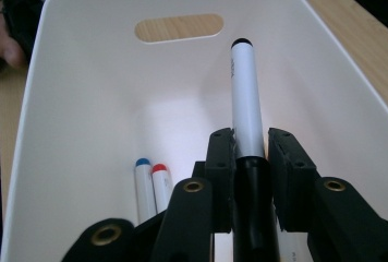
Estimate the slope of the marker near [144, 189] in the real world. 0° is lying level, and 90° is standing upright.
2 deg
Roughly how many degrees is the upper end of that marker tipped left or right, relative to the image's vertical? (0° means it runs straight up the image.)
6 deg left
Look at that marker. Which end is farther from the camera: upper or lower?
upper
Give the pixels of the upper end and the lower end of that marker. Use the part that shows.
[141, 158] and [148, 221]
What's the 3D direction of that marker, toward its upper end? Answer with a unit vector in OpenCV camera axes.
(-0.20, -0.86, 0.48)
